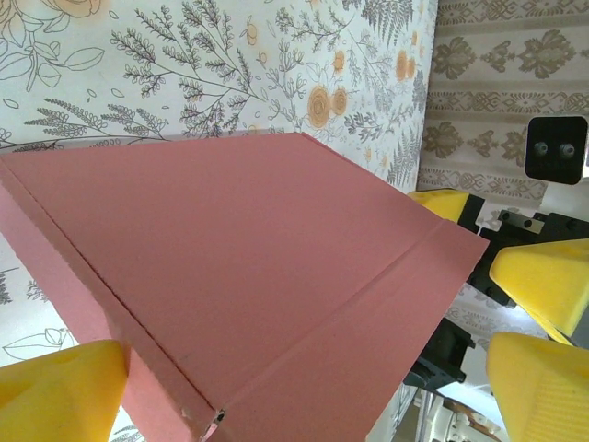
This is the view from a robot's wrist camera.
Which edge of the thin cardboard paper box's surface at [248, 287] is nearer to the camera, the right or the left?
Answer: left
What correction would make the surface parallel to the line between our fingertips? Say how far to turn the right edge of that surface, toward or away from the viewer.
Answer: turn it 18° toward the viewer
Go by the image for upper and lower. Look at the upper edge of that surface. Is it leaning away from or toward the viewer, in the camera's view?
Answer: away
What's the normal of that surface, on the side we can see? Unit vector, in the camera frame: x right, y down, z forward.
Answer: [0.29, -0.81, -0.50]
